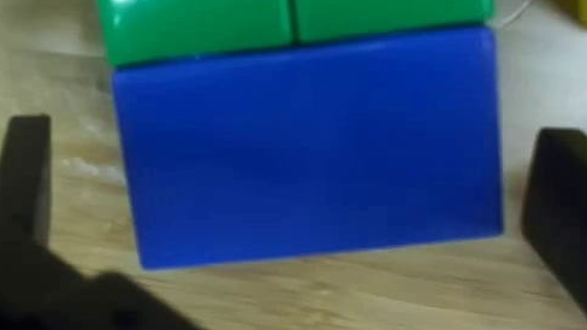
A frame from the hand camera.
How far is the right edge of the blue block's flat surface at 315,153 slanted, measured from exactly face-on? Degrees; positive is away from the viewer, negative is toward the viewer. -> 7
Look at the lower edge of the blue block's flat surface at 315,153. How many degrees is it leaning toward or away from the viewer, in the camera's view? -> 23 degrees away.
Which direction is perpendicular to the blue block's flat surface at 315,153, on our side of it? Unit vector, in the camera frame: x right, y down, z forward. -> (0.09, 0.41, -0.91)
